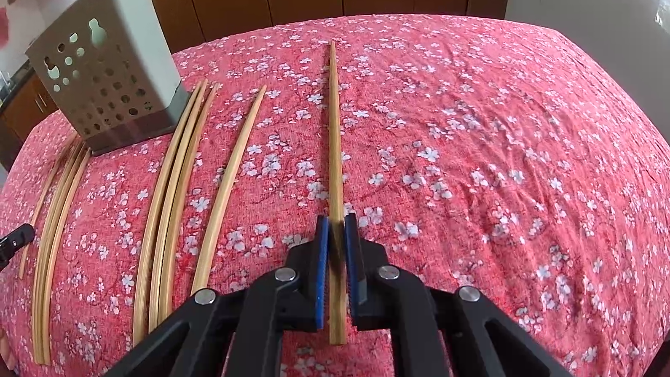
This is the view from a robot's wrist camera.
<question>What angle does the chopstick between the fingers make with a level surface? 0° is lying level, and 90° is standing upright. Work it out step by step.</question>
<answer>Ends: upper x=333, y=40; lower x=339, y=344
Axis, lower to upper (right, down, forward): [-0.01, -0.83, 0.56]
Up: [-0.07, -0.55, -0.83]
Result: 1 degree.</answer>
